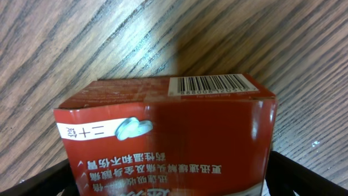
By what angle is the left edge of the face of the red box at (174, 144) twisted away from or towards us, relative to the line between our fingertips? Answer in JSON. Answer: {"direction": "none", "degrees": 0}
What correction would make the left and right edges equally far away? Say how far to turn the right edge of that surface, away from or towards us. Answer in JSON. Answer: {"turn": "away", "degrees": 1}
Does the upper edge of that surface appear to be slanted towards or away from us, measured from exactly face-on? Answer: Towards
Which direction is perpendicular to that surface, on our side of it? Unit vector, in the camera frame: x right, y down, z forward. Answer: [-0.02, 0.33, -0.95]
